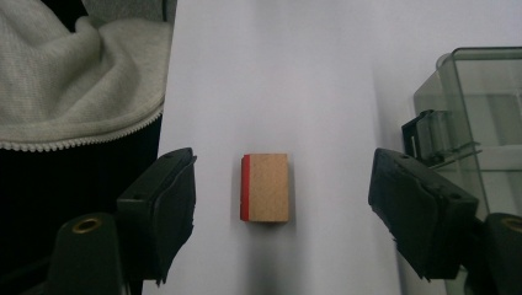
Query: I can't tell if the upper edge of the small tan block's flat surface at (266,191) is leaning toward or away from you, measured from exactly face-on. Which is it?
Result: away
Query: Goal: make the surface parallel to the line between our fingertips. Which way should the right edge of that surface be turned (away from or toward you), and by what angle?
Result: turn it 5° away from me
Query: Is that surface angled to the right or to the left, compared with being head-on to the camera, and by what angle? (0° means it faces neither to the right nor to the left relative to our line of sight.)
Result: 4° left
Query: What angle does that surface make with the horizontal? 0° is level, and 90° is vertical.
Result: 1°
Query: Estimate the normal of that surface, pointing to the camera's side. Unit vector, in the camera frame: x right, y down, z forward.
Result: [-0.08, -0.30, -0.95]
